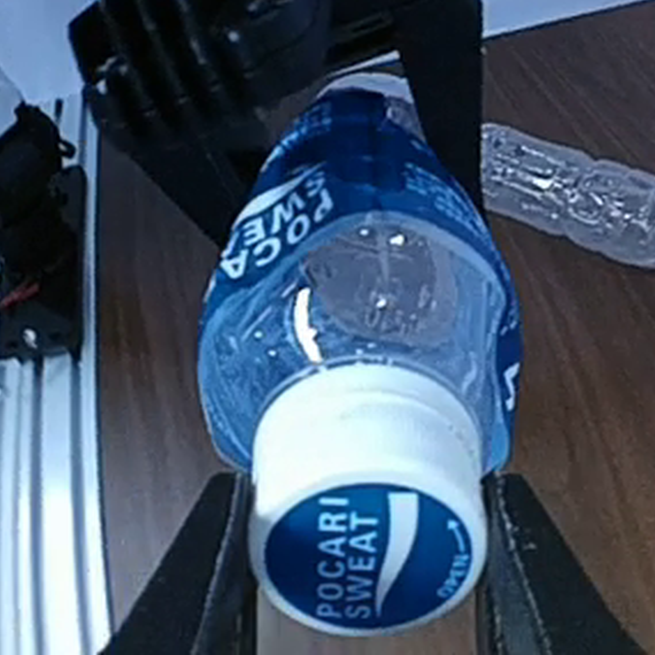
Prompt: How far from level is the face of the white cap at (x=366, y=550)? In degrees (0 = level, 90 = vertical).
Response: 59°

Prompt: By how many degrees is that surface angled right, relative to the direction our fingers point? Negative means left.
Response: 2

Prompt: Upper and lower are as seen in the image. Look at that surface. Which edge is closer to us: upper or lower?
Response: Upper

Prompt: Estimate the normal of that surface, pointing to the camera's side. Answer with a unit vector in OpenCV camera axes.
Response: x=-0.01, y=0.40, z=-0.92

